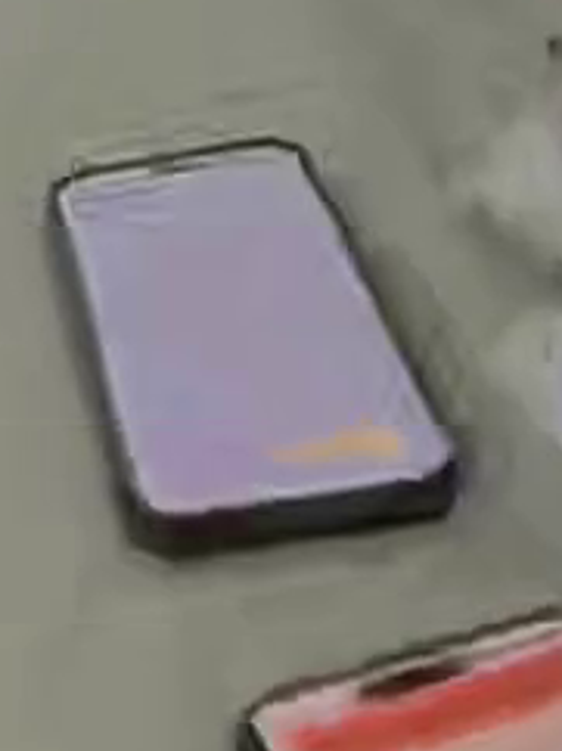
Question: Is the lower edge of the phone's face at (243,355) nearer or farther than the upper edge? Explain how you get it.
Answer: Normal (right, down, forward): x=-0.01, y=-0.82, z=-0.57
Result: nearer

